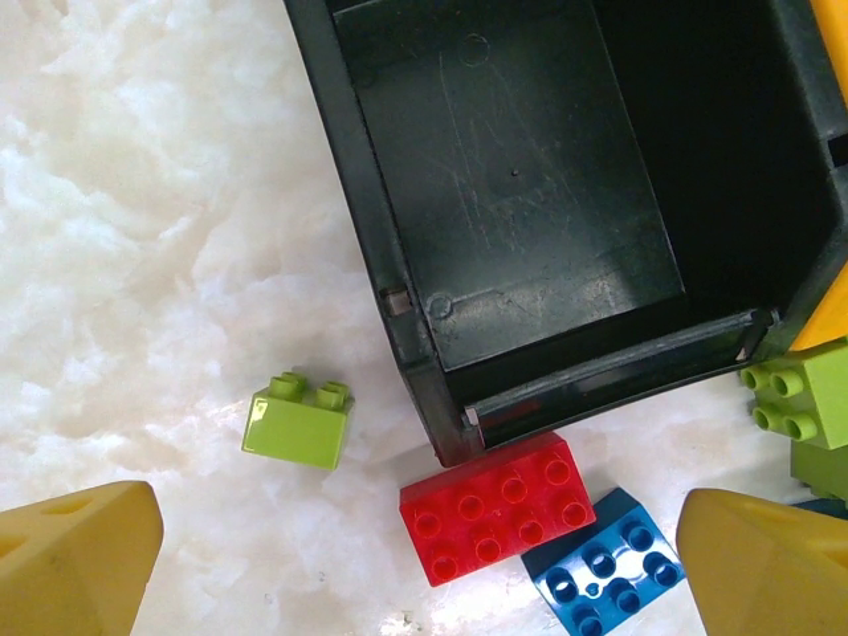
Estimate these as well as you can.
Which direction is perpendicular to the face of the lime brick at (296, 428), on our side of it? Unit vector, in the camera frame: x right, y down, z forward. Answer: (0.05, 0.01, -1.00)
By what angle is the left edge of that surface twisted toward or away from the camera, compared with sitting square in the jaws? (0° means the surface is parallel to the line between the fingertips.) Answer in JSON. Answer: {"direction": "toward", "degrees": 2}
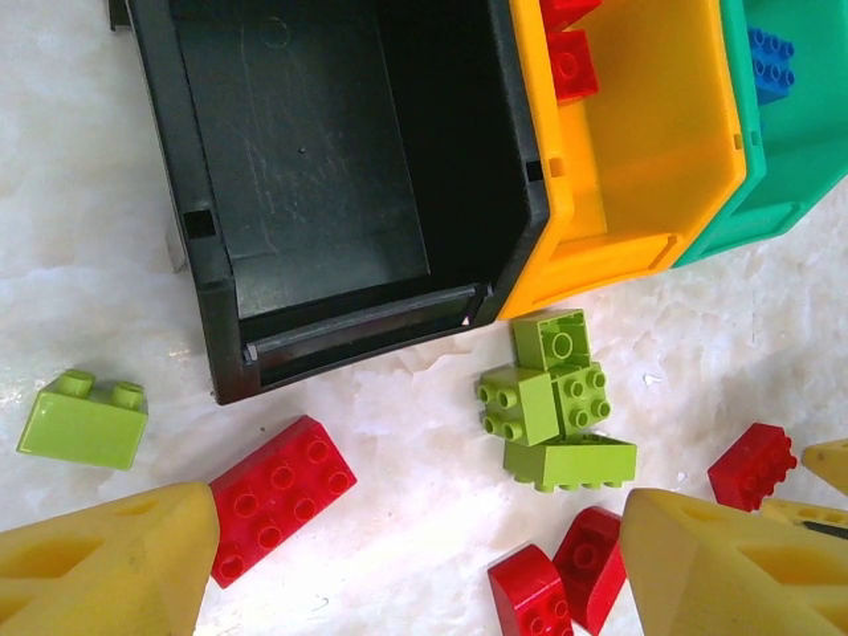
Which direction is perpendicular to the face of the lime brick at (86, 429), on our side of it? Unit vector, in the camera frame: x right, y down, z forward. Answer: (0.49, 0.02, -0.87)
